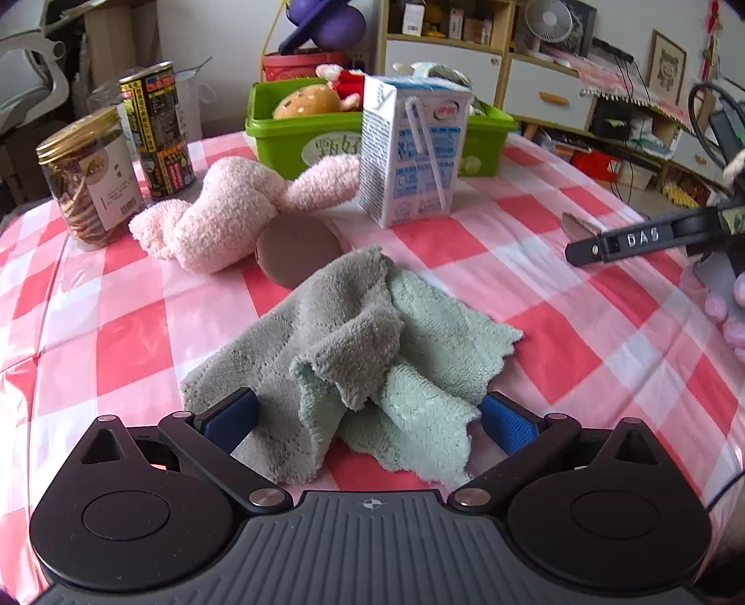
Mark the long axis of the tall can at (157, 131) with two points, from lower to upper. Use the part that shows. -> (174, 194) and (145, 68)
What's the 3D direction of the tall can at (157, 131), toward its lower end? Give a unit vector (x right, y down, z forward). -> x=-0.04, y=0.68, z=0.73
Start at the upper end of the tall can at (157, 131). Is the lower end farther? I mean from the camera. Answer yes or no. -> yes
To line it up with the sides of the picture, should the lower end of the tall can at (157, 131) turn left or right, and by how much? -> turn it left by 13 deg
